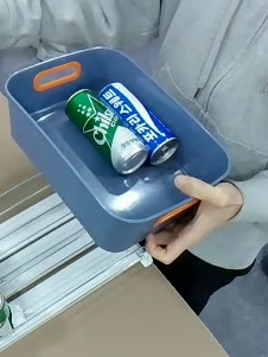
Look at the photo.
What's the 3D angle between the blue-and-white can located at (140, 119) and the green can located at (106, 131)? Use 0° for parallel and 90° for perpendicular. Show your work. Ends: right (173, 154); left (105, 86)
Axis, left to right (right, down, forward): [0.63, 0.71, -0.33]
Other ends: upper (71, 95); lower (140, 167)
Other axis, lower to upper: [-0.62, -0.71, 0.34]
Result: 0°
